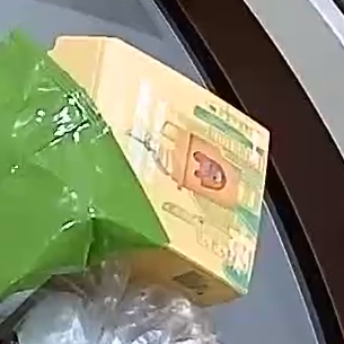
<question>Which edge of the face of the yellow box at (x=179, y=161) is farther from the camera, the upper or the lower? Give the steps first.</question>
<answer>Normal (right, down, forward): [0.53, -0.34, -0.78]
Result: Upper.</answer>
